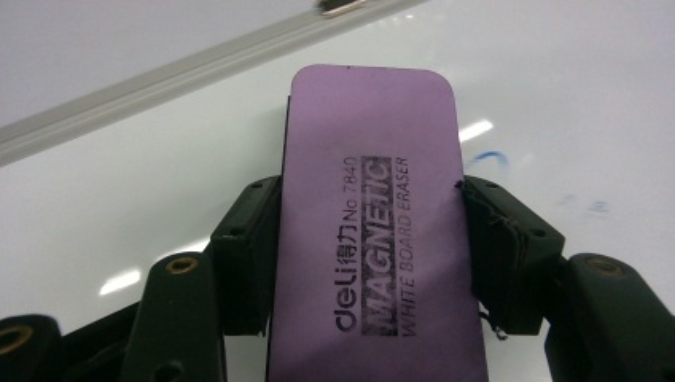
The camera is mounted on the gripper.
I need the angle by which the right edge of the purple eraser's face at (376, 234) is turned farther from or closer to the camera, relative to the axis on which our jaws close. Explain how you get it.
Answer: Normal (right, down, forward): (0.05, -0.36, -0.93)
Line between the fingertips: (1.00, 0.00, 0.00)
Result: Farther by 3 degrees
